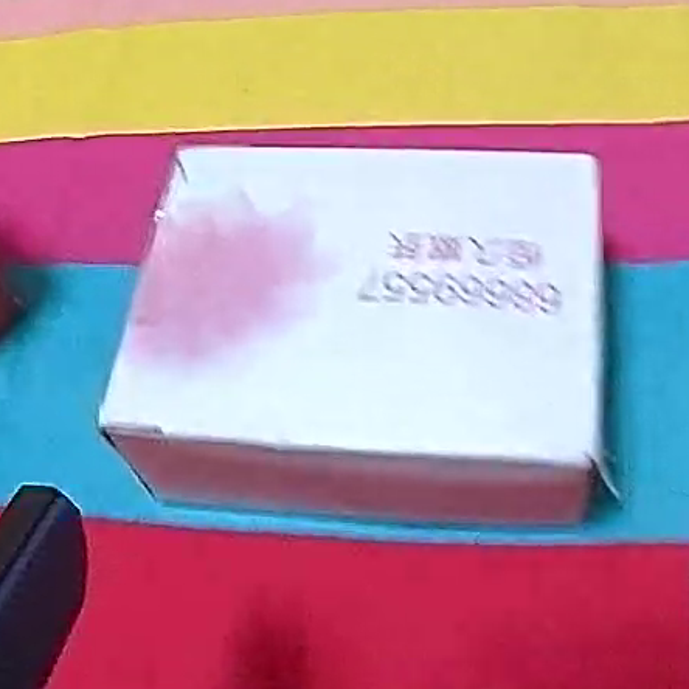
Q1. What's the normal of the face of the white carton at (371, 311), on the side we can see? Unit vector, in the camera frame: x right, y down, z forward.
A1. [-0.16, -0.46, -0.87]

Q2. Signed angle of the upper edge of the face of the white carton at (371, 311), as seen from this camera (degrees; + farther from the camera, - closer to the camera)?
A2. 30

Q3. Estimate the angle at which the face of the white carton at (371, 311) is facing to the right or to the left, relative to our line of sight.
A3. 9 degrees left

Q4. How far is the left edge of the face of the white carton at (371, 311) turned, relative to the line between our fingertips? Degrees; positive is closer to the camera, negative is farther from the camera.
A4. -7

